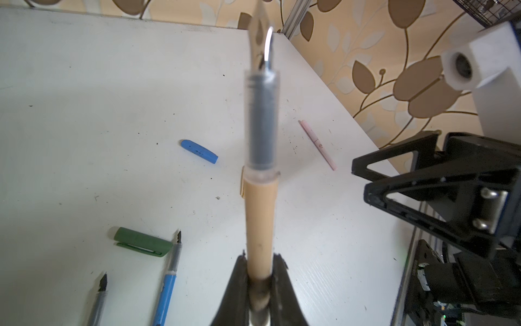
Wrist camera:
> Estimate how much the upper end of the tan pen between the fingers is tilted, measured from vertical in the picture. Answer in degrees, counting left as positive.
0
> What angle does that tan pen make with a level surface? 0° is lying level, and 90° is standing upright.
48°
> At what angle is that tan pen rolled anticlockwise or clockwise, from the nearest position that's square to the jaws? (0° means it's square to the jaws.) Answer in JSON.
{"direction": "none", "degrees": 0}
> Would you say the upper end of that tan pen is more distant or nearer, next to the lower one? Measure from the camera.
nearer
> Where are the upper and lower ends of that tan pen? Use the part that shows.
(261, 0) and (259, 325)
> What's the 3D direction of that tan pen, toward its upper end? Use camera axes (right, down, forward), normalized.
x=0.00, y=-0.92, z=-0.39
